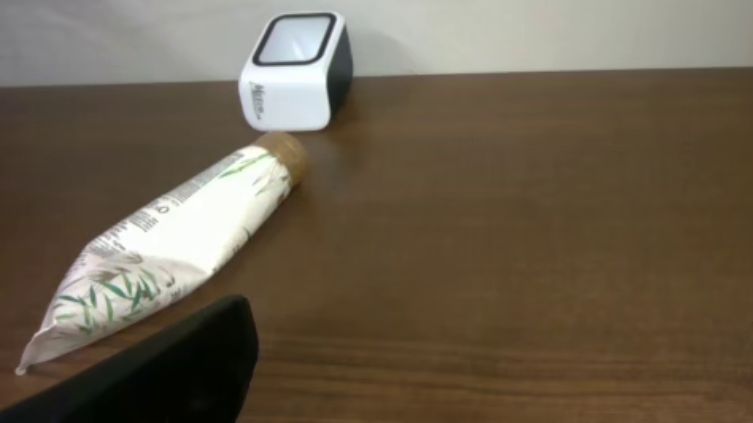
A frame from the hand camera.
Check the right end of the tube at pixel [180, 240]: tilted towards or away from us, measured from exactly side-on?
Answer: away
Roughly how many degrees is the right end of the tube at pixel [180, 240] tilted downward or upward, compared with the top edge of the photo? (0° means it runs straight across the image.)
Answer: 38 deg up
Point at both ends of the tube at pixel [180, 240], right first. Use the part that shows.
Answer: [301, 145] and [13, 370]
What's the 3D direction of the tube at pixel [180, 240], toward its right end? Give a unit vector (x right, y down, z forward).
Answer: (0.51, -0.60, 0.61)
